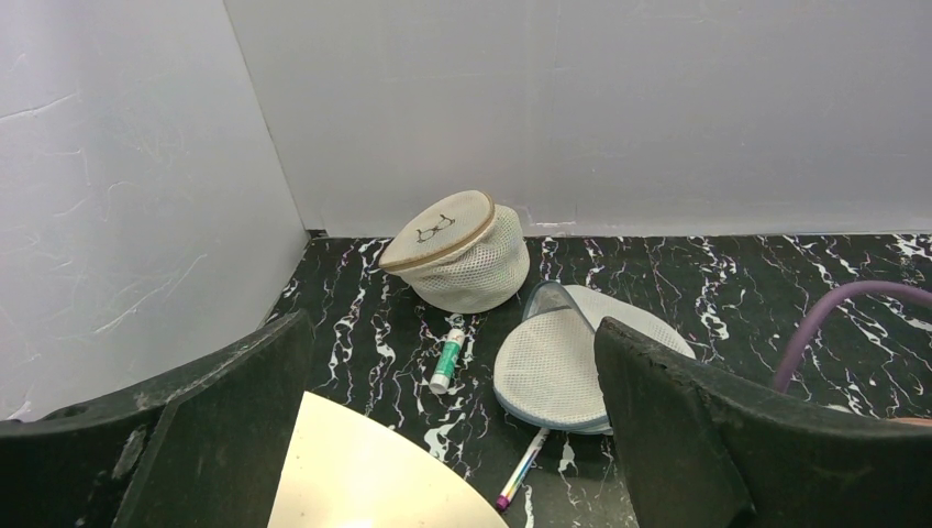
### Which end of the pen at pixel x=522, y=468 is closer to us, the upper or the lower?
the lower end

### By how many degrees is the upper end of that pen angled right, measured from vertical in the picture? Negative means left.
30

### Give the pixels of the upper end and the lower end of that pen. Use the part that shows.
x=546, y=427 and x=498, y=511

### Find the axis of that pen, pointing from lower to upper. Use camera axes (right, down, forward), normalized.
x=0.54, y=-0.54, z=0.64

